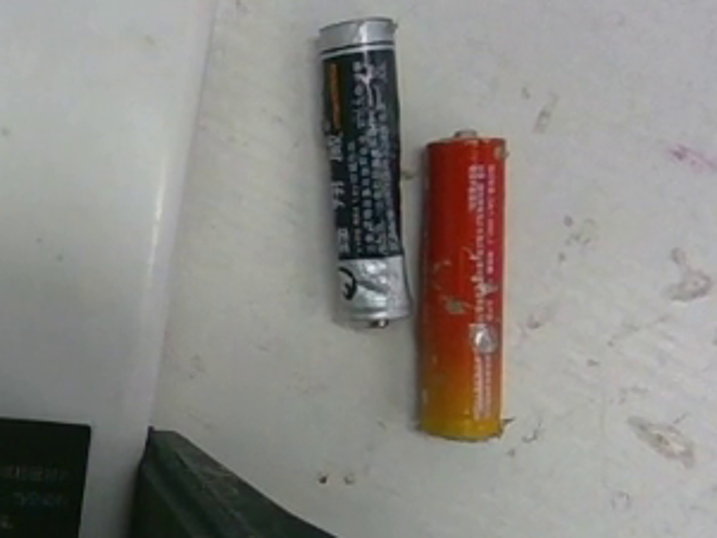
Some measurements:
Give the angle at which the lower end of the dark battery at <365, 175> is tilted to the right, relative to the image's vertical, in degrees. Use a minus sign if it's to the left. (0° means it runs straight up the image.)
3
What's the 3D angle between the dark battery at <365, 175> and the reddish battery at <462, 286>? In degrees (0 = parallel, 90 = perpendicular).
2°.
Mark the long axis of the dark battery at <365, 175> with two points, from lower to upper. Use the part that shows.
<371, 327> and <358, 19>
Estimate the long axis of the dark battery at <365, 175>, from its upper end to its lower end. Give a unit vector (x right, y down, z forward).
x=0.05, y=1.00, z=0.08
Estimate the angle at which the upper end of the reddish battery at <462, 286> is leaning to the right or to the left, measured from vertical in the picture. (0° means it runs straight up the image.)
0°.
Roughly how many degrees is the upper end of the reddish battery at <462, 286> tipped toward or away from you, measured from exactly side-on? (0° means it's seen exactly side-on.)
5° toward me.
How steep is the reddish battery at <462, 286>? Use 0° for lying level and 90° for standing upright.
0°.
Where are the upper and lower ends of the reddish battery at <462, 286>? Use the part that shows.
<463, 132> and <461, 439>
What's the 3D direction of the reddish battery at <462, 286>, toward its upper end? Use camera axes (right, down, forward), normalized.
x=-0.01, y=-1.00, z=-0.06
